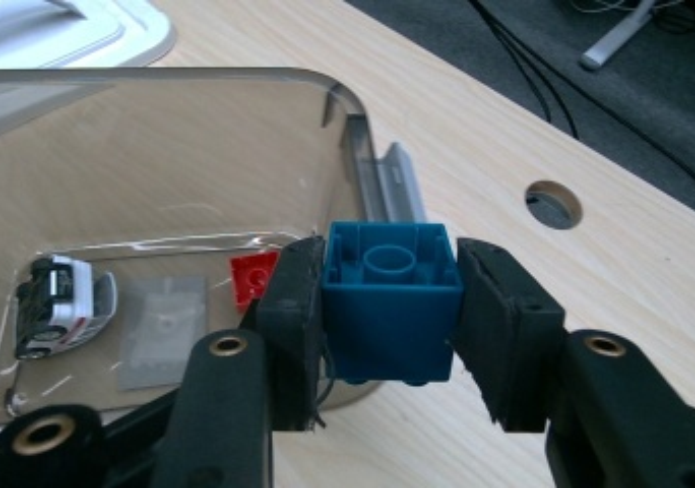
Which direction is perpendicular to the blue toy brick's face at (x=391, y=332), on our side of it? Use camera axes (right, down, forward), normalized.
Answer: (-0.06, 0.40, -0.91)
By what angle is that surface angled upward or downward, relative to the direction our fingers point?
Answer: downward by 6°
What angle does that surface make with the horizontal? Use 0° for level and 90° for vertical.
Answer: 54°
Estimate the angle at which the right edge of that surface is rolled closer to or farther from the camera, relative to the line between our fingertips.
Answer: closer to the camera by 3°
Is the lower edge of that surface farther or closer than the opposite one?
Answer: farther
